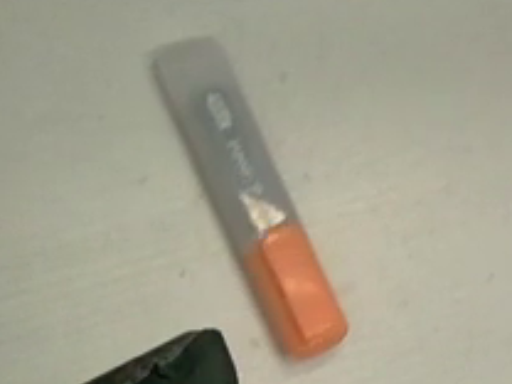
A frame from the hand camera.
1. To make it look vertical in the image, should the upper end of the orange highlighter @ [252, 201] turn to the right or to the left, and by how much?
turn it right by 25°
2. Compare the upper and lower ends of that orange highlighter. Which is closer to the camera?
lower
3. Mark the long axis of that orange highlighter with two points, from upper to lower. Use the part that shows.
[180, 42] and [322, 352]
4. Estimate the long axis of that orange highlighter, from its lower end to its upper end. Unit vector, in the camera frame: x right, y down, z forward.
x=-0.39, y=-0.90, z=0.20
